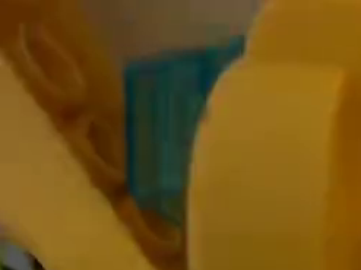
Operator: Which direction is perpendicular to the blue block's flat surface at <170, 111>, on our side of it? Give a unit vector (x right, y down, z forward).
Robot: (-0.45, -0.30, -0.84)
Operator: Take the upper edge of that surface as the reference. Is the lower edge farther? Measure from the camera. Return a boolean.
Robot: False
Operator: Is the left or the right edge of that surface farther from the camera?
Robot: Left
